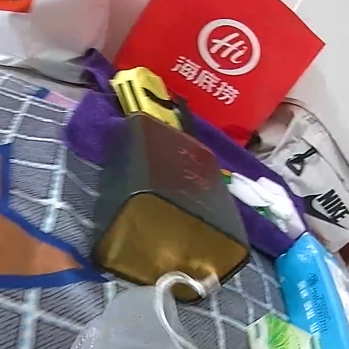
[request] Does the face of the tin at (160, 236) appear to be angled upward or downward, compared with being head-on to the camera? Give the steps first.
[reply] Normal (right, down, forward): [0.07, 0.50, -0.86]
Result: Downward
